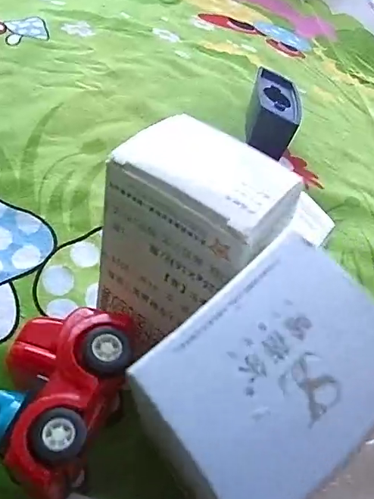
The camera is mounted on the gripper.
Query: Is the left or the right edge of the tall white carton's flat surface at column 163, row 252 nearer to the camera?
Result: The right edge
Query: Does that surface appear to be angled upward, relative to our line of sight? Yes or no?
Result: No
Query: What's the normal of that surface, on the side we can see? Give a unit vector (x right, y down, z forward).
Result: (-0.56, 0.44, -0.70)
